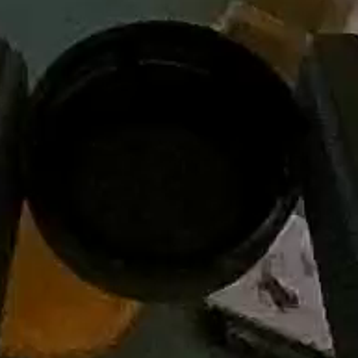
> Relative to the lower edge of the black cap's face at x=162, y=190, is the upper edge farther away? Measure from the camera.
Yes.
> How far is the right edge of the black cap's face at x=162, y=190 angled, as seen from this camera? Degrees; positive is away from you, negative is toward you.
4
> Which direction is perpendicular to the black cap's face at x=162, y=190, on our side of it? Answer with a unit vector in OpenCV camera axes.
(0.08, -0.16, -0.98)
